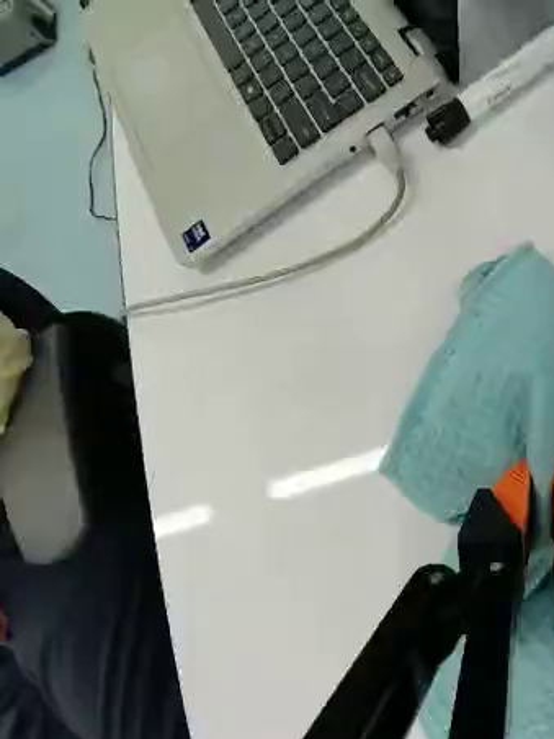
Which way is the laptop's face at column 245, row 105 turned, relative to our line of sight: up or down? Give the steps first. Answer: Normal (right, down, forward): [-0.65, -0.20, -0.73]
Result: up
